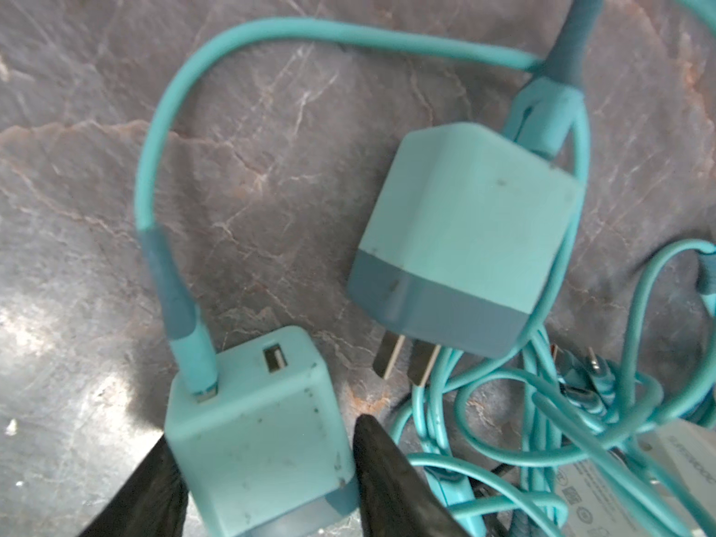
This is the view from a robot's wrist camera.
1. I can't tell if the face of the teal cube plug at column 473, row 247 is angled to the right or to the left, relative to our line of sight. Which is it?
To the right.
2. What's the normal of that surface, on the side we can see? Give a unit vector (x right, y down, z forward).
x=0.42, y=0.27, z=-0.87
